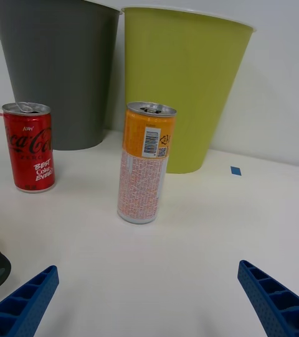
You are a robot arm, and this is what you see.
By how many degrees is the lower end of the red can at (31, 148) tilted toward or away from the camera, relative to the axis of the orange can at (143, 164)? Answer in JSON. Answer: {"direction": "toward", "degrees": 1}
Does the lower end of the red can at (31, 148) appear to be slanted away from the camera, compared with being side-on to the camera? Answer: Yep
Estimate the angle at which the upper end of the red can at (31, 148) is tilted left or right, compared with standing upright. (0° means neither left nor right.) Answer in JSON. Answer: {"direction": "right", "degrees": 2}
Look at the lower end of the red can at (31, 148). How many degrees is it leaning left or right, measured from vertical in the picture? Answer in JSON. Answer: {"direction": "right", "degrees": 5}
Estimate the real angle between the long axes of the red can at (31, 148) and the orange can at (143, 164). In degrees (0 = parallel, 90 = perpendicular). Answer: 2°
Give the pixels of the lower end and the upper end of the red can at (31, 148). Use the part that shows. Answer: (34, 192) and (27, 102)
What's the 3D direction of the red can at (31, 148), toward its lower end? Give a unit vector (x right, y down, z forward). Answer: (-0.17, 0.90, 0.41)
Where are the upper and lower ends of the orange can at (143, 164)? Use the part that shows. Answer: (153, 102) and (134, 223)
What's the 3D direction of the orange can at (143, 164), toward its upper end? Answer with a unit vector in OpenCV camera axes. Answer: (0.15, -0.89, -0.44)
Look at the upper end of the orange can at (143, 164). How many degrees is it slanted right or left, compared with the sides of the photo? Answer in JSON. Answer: {"direction": "right", "degrees": 9}
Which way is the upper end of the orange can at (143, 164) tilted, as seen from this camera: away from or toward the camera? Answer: Toward
